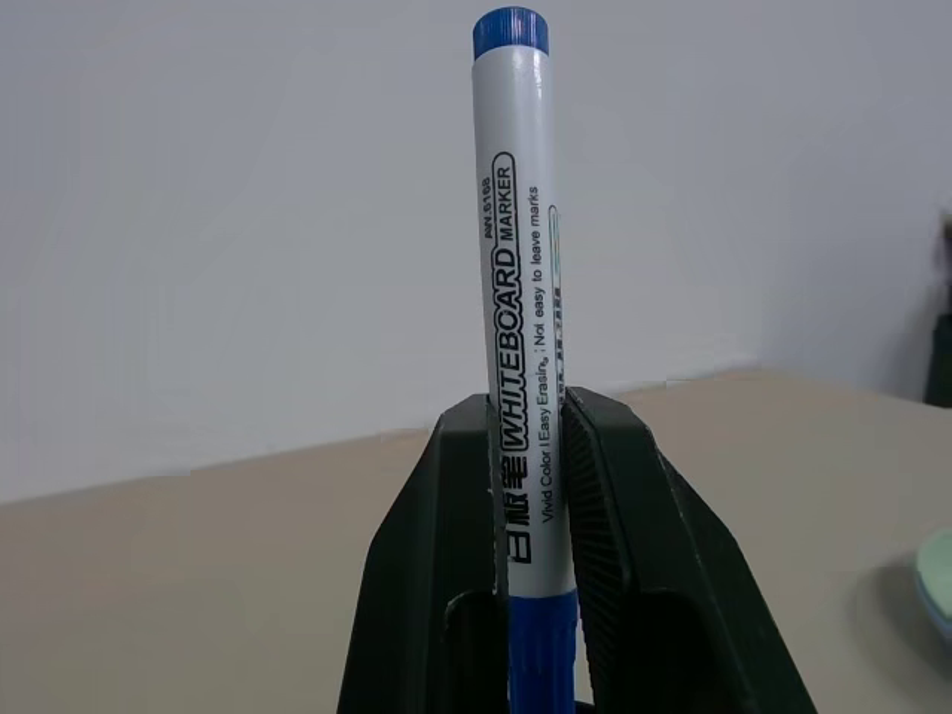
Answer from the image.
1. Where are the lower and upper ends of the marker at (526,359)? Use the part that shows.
(548,713) and (504,8)
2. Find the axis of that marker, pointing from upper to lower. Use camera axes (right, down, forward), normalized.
(0.07, 1.00, 0.05)
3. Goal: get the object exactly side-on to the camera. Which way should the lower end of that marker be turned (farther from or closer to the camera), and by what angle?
Turn it closer to the camera by 5 degrees
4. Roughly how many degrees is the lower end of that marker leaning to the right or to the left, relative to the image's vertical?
Right by 4 degrees
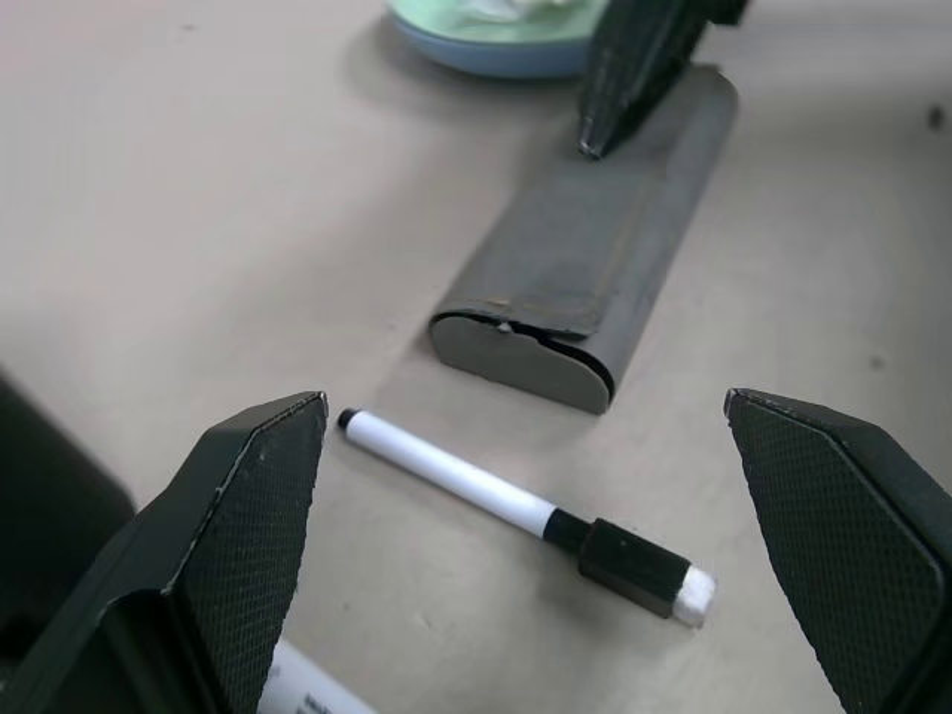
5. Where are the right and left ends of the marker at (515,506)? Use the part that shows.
(709,605) and (340,416)
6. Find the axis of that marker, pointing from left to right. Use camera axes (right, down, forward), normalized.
(0.80, 0.30, -0.51)
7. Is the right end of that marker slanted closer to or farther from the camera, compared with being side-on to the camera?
Closer
